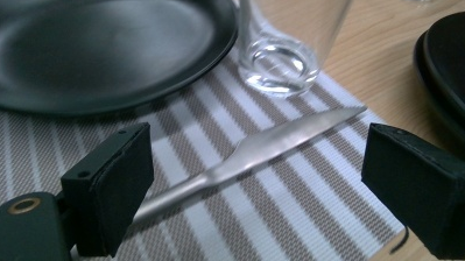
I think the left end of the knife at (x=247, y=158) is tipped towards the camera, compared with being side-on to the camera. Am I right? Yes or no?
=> yes
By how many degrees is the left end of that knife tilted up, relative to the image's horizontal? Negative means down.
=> -27
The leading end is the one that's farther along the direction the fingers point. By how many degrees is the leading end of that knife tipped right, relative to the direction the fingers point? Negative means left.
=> 62
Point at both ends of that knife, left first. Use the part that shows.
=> (x=129, y=218) and (x=361, y=99)
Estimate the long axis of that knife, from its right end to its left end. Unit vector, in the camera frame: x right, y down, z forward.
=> x=-0.86, y=0.39, z=-0.33
